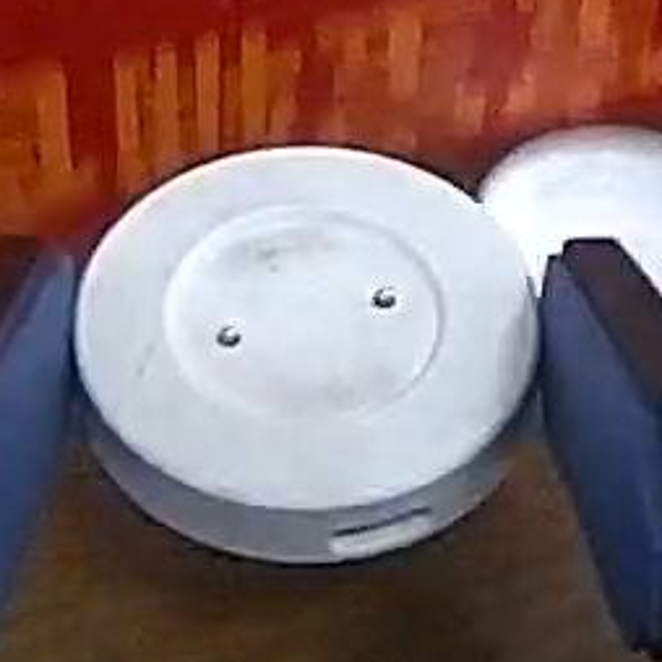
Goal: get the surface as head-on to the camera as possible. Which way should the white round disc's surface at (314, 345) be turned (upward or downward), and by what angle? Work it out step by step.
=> Normal (right, down, forward): x=-0.04, y=-0.61, z=-0.79
Result: Turn it downward by 37 degrees.
